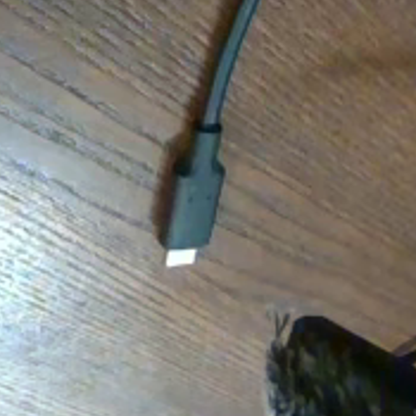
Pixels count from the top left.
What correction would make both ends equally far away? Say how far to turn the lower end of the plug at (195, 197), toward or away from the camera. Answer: turn it toward the camera by 39 deg
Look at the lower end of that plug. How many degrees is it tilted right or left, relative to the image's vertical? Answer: left by 12 deg
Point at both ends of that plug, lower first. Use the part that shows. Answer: (180, 270) and (211, 125)
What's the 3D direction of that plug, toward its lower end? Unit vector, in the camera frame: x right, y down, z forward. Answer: [-0.18, 0.75, 0.63]
